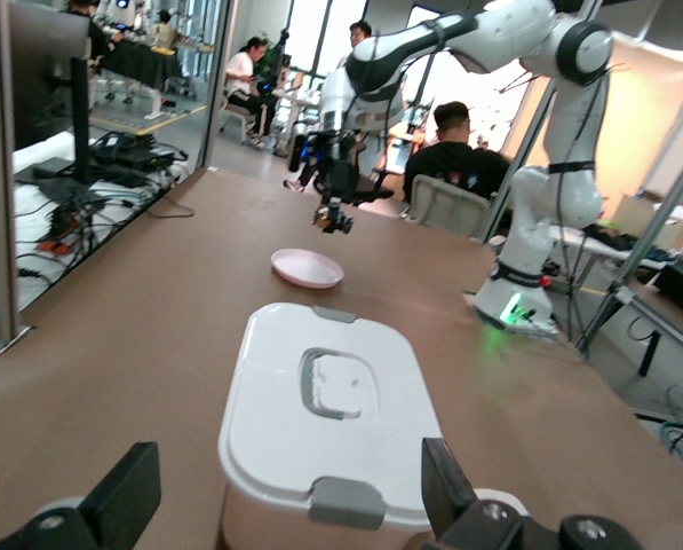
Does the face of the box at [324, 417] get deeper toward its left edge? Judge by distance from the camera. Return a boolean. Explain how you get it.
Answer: Normal (right, down, forward): (0.27, -0.86, -0.43)
Result: false
